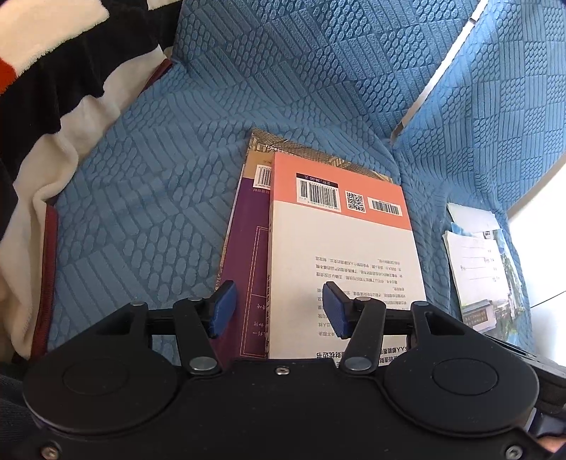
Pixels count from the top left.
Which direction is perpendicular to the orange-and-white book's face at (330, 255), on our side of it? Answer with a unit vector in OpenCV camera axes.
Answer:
[0.30, -0.47, -0.83]
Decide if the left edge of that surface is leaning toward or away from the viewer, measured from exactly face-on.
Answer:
Toward
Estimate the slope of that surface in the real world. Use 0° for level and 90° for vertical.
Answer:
1°
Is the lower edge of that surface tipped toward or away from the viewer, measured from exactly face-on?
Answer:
Toward
